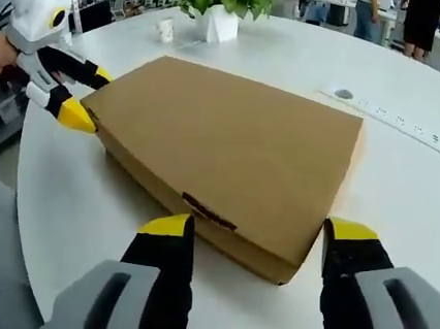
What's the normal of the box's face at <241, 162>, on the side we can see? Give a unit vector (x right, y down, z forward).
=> [-0.11, -0.64, -0.76]
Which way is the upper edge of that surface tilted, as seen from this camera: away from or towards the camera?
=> Away from the camera.
